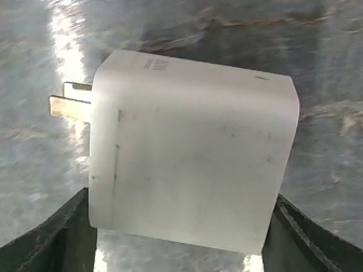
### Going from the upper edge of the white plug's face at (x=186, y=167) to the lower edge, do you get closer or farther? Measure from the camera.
farther

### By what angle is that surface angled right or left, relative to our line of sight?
left by 5°

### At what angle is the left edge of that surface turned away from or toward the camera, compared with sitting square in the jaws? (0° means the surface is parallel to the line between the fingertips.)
away by 5°

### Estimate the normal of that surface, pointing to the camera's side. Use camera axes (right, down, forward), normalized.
(-0.09, 0.41, -0.91)

